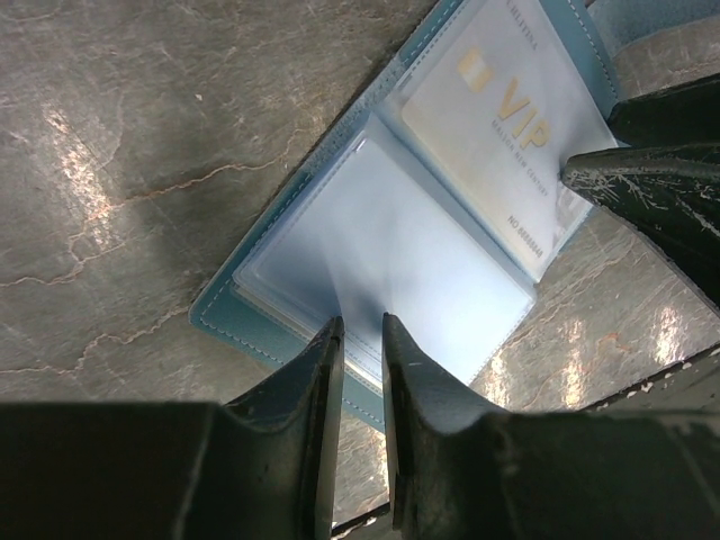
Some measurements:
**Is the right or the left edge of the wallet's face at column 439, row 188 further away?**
right

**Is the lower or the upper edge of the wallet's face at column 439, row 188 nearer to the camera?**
upper

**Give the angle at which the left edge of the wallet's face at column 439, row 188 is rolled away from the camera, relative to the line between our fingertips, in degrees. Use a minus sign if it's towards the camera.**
-22

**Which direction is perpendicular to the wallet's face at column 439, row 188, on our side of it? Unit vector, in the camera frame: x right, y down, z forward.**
[0.37, 0.28, -0.89]

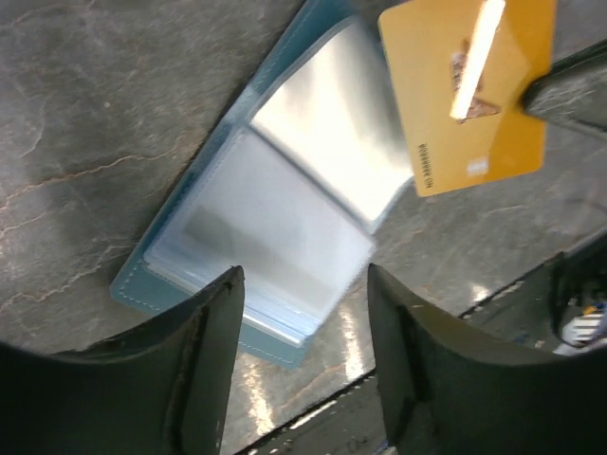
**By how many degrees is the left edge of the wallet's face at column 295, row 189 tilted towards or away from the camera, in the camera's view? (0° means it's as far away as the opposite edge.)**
towards by 32°

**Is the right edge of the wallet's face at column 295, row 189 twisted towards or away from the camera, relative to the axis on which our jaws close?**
away

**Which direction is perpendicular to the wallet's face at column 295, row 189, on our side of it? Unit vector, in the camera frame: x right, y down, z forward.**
[0.54, 0.20, -0.82]

